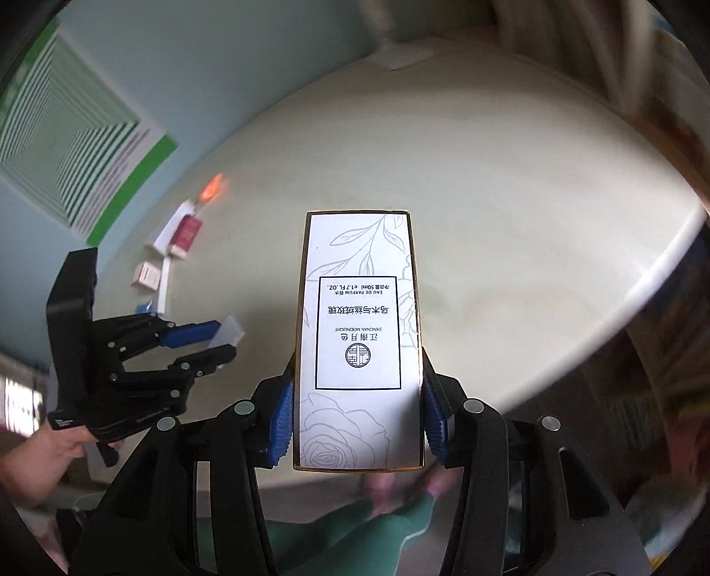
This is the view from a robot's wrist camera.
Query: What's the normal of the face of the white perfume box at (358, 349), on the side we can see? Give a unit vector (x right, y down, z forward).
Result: (-0.03, -0.35, -0.94)
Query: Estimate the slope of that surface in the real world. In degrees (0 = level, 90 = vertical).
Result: 21°
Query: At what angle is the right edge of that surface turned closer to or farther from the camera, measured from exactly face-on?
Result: closer by 1°
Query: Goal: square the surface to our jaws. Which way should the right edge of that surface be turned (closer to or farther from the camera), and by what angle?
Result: turn it farther from the camera by 1°
